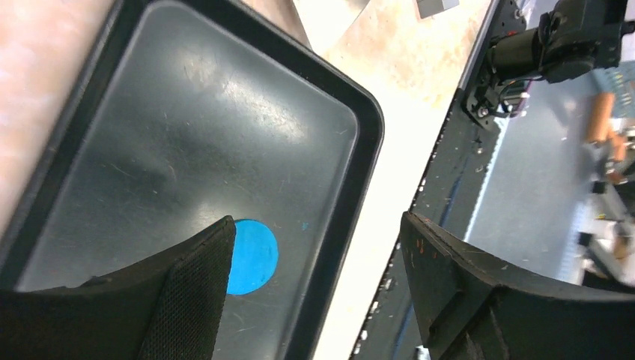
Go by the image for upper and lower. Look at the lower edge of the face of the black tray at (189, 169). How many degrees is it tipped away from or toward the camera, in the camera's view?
2° away from the camera

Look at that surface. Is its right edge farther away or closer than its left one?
Farther away

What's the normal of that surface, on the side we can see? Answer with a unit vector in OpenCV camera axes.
[0.54, 0.07, -0.84]

